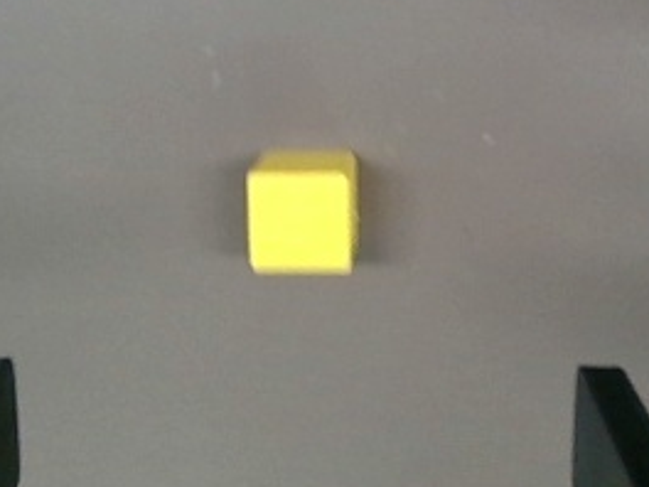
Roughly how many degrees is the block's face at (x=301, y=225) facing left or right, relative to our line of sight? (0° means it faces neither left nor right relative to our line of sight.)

left by 6 degrees

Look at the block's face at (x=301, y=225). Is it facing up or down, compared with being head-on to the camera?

down

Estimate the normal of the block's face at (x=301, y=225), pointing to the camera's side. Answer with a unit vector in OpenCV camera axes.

(-0.08, 0.30, -0.95)

